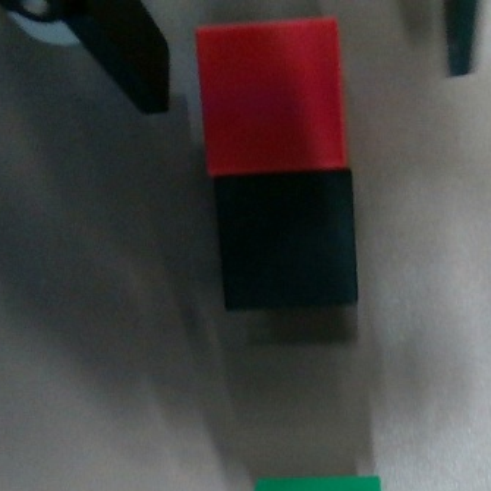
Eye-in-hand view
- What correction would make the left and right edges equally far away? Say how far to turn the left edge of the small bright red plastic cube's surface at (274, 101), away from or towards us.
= Turn it 10° towards us.
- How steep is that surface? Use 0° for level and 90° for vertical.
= 4°.
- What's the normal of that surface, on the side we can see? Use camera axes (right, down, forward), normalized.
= x=-0.22, y=0.02, z=-0.97
